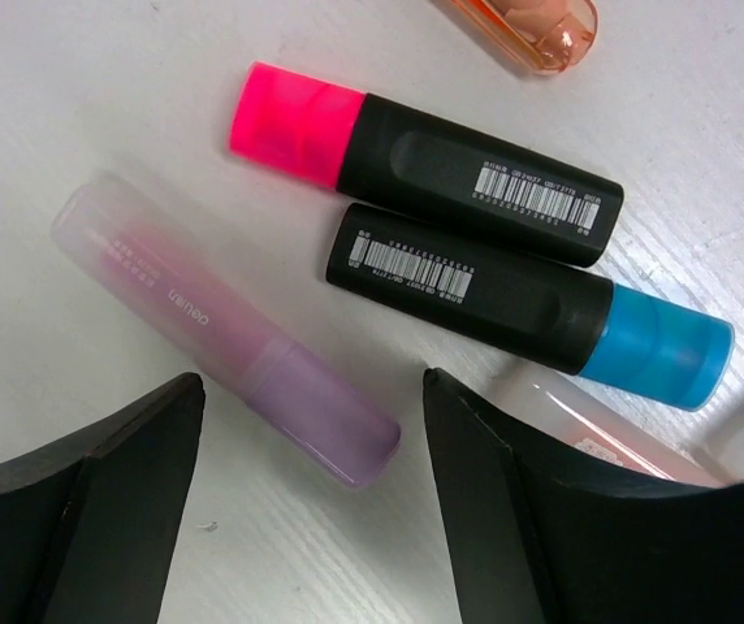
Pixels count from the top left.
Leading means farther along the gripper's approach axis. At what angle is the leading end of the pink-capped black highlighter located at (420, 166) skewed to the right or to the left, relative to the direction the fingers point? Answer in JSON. {"direction": "left", "degrees": 73}
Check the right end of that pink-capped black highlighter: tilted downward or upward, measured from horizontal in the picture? down
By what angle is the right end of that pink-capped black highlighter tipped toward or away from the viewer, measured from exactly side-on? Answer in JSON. {"direction": "away", "degrees": 2}
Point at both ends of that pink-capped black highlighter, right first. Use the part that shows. (612, 233) and (235, 104)
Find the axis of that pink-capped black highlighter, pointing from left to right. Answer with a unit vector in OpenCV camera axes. (0.94, 0.34, 0.03)
